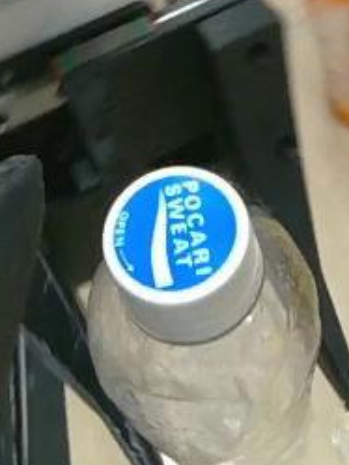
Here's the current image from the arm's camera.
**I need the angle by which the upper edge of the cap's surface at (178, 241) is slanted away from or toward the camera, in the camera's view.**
20° away.

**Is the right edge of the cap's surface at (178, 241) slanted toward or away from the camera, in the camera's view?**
Toward.

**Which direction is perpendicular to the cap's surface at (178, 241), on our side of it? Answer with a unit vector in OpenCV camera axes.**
[-0.18, -0.34, -0.92]

